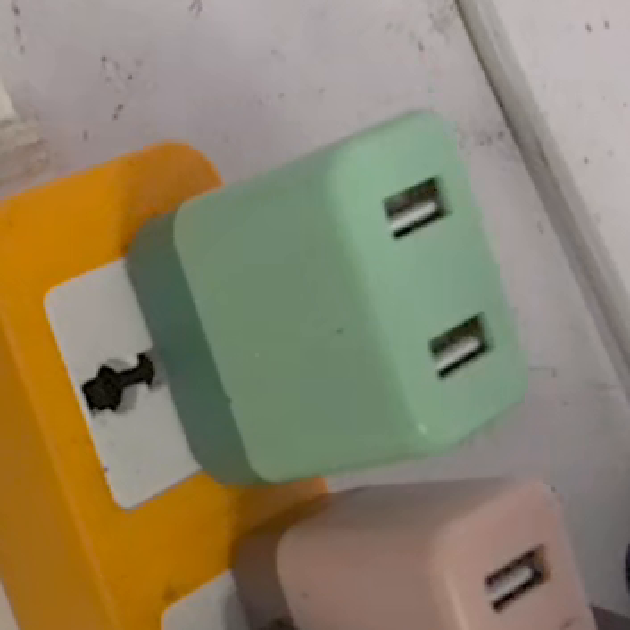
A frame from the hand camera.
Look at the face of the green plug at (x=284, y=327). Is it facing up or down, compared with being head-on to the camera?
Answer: down
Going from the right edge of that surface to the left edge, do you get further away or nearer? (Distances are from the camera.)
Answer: further away
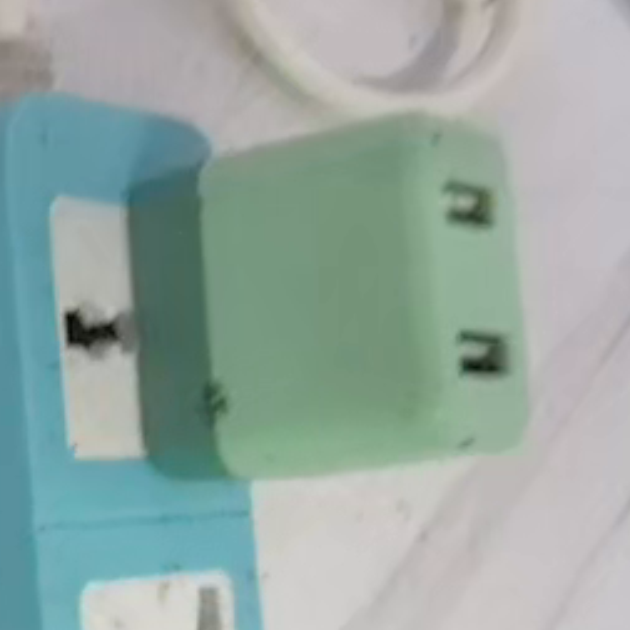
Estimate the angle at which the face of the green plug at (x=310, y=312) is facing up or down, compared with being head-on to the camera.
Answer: up by 1 deg
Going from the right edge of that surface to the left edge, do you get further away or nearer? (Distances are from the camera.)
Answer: further away
